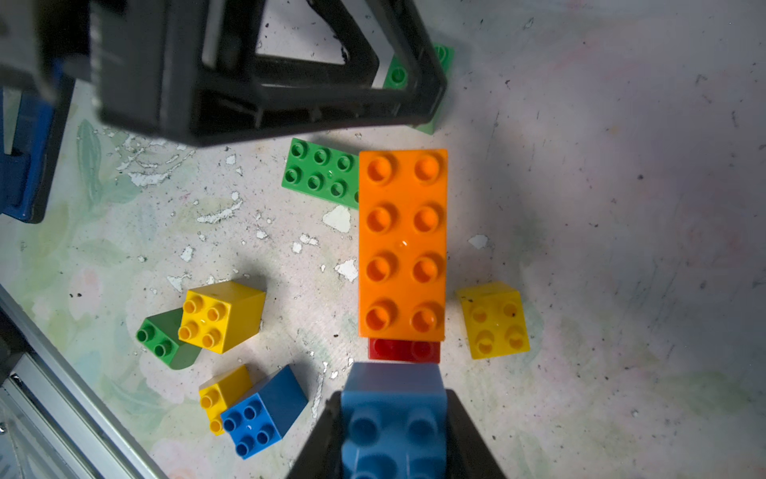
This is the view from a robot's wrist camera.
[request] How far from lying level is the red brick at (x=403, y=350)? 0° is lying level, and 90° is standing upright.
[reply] 8 degrees.
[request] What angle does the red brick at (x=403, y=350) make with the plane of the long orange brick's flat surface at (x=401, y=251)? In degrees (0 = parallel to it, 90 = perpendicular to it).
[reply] 5 degrees.
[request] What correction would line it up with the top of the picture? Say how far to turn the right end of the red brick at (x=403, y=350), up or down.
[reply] Turn it 7 degrees up.
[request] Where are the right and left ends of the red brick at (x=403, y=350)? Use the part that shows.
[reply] (x=440, y=354) and (x=367, y=346)
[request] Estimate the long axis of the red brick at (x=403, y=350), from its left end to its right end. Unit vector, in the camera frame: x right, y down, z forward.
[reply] x=0.99, y=0.11, z=0.01
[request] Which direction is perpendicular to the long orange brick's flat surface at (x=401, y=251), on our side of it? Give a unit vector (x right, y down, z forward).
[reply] x=-0.08, y=0.02, z=-1.00
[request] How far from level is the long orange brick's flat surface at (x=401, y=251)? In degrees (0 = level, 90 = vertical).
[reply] 3 degrees.
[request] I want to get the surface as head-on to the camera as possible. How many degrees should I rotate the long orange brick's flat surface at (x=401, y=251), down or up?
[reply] Turn it 3 degrees up.
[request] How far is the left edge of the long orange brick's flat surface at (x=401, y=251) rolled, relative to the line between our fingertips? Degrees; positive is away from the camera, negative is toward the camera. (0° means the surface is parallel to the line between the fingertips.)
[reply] 4
